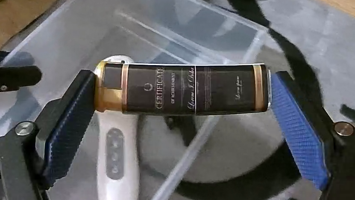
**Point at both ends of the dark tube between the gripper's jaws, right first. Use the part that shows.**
(271,91) and (93,85)

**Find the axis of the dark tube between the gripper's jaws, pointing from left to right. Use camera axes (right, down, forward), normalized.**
x=1.00, y=0.04, z=0.03

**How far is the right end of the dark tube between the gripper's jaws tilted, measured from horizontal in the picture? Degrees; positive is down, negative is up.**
2

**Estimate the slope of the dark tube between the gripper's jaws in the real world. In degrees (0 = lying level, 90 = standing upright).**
3 degrees.

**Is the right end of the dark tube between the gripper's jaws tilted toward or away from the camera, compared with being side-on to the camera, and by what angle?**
Away by 3 degrees.

